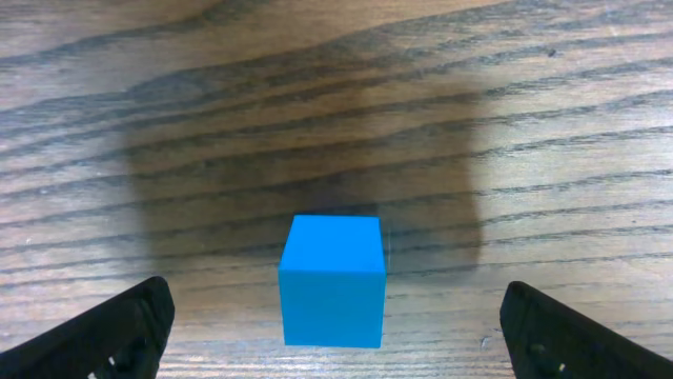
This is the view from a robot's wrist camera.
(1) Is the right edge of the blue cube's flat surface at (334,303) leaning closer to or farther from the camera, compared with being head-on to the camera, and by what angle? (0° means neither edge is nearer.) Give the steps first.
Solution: Normal (right, down, forward): [-0.04, 0.37, -0.93]
Result: closer by 4°
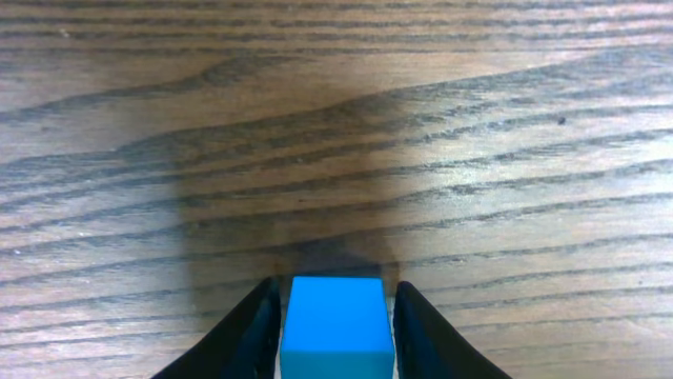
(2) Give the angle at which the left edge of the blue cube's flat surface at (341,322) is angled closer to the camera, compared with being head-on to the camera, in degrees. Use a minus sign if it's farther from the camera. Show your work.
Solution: Normal (right, down, forward): [0.03, -0.90, -0.43]
Result: 3
